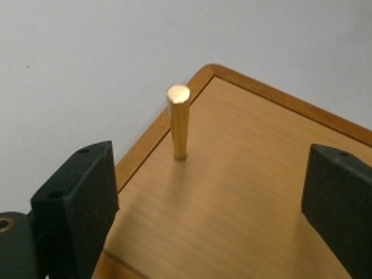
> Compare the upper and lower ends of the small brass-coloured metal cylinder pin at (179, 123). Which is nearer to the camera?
the upper end
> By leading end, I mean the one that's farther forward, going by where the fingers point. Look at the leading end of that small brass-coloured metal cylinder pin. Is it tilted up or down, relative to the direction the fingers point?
down
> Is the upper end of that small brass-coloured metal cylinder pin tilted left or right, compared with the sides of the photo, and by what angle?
1° left
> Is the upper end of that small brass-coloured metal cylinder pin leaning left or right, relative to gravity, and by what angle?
2° left
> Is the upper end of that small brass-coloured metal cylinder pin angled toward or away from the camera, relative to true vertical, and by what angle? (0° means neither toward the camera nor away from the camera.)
2° away from the camera
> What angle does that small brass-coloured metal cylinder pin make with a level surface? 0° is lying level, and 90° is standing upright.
87°
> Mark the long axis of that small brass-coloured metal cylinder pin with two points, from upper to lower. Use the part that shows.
(179, 85) and (180, 160)
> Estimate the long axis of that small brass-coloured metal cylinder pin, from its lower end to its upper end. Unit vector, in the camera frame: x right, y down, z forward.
(0.00, -0.63, -0.78)
